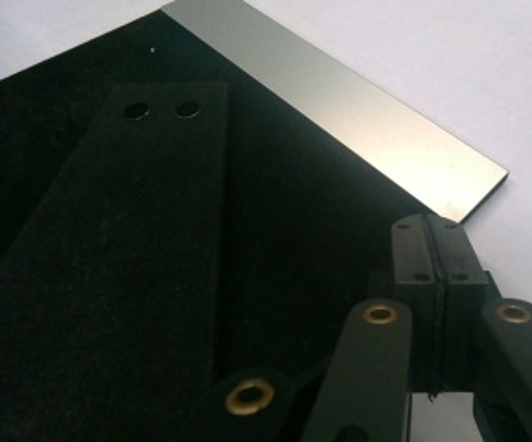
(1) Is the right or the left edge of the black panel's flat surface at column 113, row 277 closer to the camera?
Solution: the right edge
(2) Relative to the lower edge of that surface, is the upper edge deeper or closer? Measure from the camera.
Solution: deeper
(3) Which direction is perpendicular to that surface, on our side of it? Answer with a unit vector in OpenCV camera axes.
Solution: x=-0.20, y=-0.53, z=-0.83
